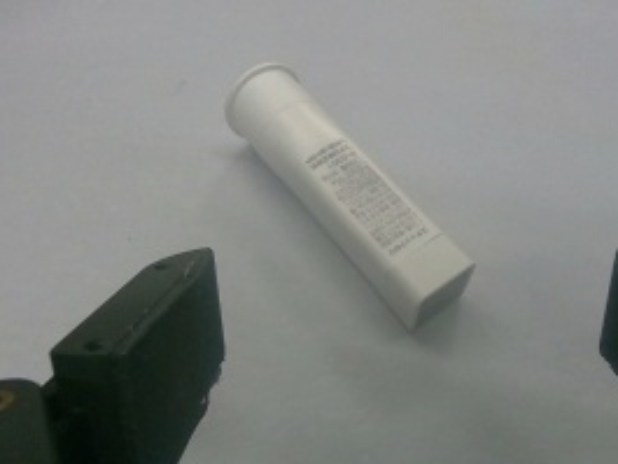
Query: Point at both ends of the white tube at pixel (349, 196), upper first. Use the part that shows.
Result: (242, 77) and (446, 305)
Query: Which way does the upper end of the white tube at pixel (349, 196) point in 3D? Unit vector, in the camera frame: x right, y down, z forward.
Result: [-0.55, -0.68, 0.48]
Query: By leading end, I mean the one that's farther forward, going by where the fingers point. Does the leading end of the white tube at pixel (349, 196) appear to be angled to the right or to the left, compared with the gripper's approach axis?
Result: left
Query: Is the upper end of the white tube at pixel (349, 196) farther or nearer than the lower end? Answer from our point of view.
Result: farther
